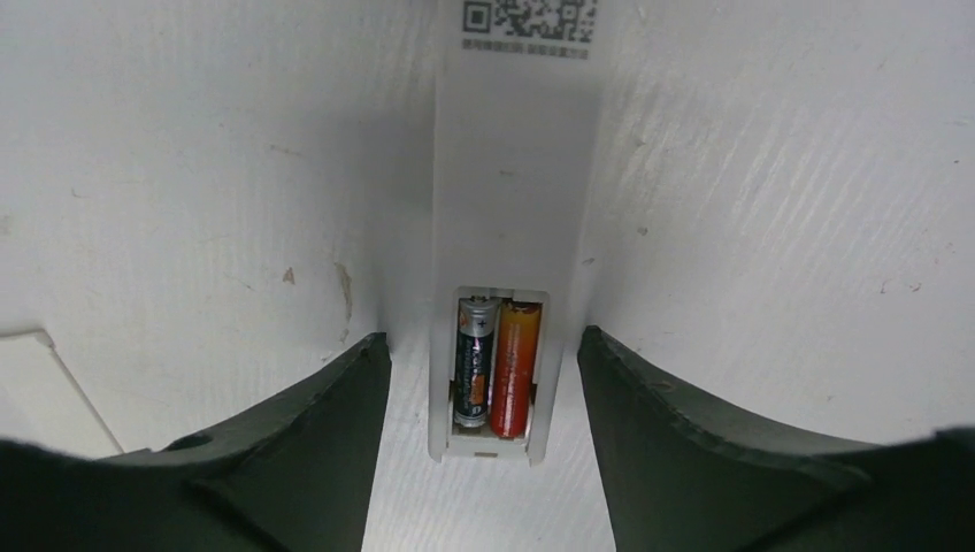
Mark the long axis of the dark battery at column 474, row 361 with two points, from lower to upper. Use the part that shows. column 470, row 427 and column 478, row 297
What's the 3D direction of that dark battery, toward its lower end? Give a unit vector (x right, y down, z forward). (-0.06, 0.88, 0.46)
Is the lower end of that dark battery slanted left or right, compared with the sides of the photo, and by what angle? Left by 4°.
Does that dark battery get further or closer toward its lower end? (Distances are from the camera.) Further.
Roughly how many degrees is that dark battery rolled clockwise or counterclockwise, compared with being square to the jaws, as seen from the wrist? Clockwise by 4°.
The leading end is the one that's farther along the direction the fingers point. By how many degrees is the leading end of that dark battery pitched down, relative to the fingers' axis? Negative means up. -68
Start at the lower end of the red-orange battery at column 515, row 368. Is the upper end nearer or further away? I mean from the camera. Nearer.
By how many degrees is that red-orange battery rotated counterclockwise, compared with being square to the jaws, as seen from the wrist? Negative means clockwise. -4
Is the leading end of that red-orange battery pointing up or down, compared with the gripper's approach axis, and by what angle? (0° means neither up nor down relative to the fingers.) Up by 65°.
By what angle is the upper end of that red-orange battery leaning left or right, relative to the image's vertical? Right by 6°.
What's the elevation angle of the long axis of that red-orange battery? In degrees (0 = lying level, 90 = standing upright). 1°.
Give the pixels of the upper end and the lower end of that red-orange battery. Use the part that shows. column 522, row 302 and column 507, row 438
